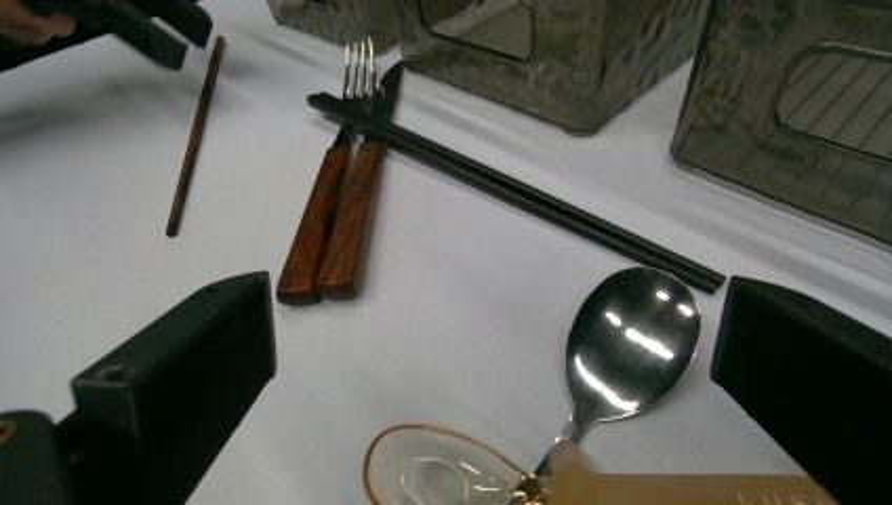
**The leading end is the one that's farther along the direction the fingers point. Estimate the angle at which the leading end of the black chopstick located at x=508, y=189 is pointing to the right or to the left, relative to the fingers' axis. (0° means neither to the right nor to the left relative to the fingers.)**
50° to the left

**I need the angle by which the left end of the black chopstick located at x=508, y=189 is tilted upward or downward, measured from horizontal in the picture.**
25° upward

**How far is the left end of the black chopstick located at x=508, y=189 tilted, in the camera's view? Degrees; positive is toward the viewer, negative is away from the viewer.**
-34

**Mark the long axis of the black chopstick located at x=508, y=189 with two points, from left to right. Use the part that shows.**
x=308, y=96 and x=720, y=288

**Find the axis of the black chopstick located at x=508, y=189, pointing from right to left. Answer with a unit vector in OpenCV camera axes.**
x=-0.74, y=-0.45, z=0.50

